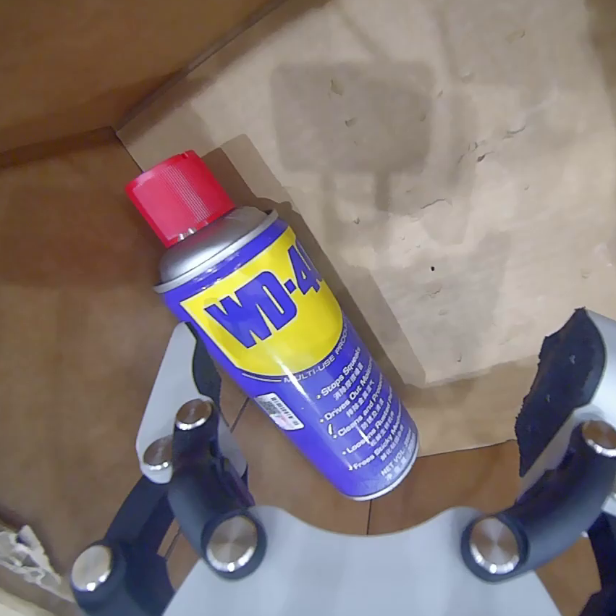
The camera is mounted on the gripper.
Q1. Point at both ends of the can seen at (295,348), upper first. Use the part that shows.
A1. (189,206) and (398,483)

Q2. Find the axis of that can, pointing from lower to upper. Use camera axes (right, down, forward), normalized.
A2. [-0.53, -0.78, -0.33]

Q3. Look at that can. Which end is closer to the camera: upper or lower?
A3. The upper end.

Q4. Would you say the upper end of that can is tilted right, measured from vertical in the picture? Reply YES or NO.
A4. NO

